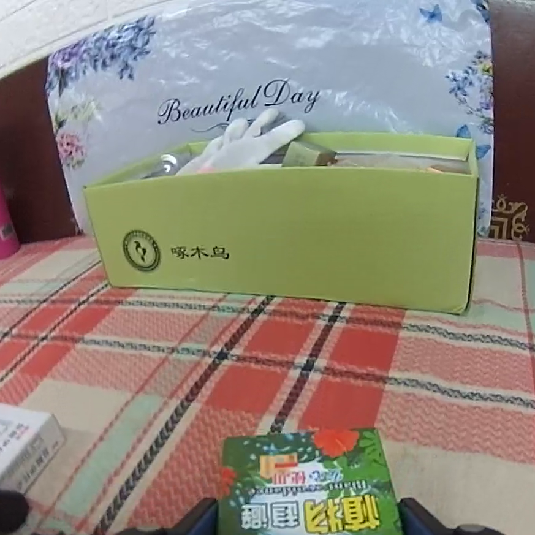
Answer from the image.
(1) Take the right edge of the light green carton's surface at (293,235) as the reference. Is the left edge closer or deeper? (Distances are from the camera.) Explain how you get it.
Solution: Normal (right, down, forward): (-0.38, 0.43, -0.82)
Result: deeper
